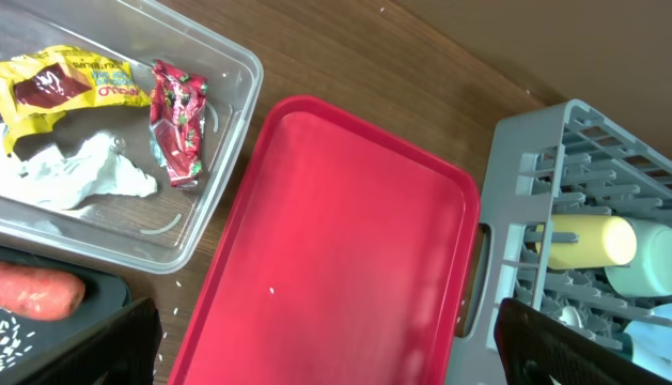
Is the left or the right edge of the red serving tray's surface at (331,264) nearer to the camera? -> the left edge
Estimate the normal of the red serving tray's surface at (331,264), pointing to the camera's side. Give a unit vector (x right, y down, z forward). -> [0.38, -0.11, -0.92]
